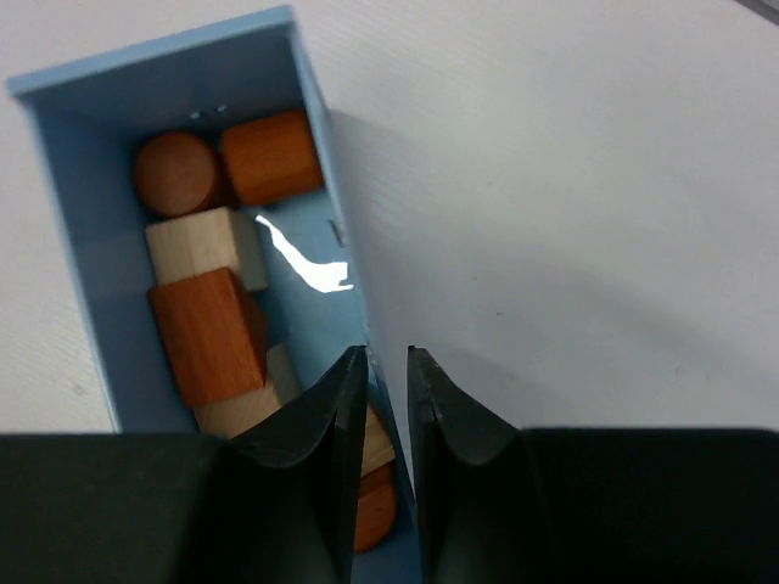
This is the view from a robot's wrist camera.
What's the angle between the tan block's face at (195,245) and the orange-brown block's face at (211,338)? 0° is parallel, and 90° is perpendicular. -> 0°
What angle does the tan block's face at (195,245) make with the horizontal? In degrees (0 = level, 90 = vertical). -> 0°
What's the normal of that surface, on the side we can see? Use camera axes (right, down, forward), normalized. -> [0.01, 0.06, -1.00]
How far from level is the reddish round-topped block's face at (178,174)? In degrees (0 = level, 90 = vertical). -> 2°
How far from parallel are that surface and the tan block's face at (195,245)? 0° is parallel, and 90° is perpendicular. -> 2°
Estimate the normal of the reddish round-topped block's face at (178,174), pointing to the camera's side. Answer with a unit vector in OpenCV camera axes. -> [0.04, 0.04, -1.00]
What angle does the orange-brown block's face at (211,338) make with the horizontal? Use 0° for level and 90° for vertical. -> 0°
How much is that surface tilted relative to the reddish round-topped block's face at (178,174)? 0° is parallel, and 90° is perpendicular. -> 3°
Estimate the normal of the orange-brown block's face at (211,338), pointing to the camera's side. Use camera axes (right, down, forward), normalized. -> [0.01, 0.06, -1.00]
